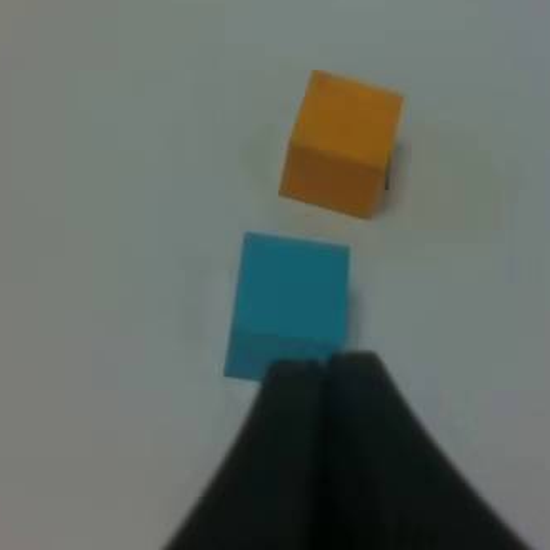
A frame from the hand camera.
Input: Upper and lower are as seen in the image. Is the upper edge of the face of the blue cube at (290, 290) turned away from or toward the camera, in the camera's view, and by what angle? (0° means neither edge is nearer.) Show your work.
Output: Normal (right, down, forward): [0.12, -0.50, -0.86]
Result: 29 deg away
